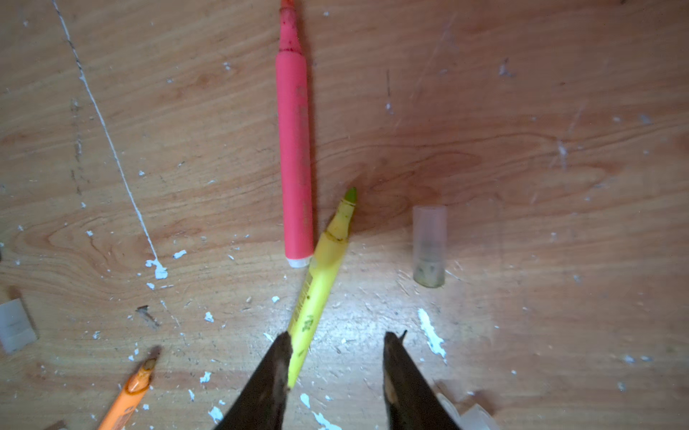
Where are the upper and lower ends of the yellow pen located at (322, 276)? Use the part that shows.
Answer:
(352, 187) and (284, 385)
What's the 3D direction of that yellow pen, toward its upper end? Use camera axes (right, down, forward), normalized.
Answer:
x=0.34, y=-0.93, z=-0.17
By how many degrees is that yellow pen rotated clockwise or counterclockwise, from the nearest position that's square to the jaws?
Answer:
Clockwise by 21°
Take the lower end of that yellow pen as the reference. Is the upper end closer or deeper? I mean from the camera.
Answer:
Closer
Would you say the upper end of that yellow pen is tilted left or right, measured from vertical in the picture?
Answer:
Right
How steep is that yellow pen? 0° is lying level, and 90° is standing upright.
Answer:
4°
